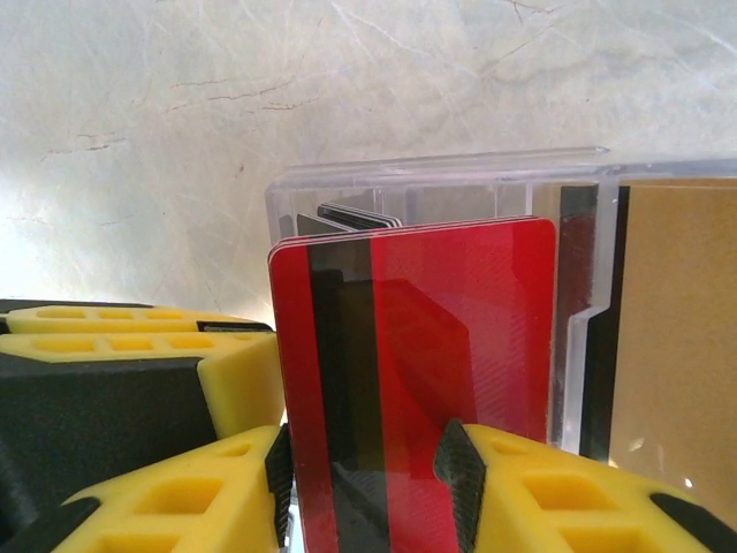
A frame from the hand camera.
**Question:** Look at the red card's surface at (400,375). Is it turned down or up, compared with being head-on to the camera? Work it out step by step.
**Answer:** Normal (right, down, forward): x=0.12, y=0.22, z=-0.97
Result: down

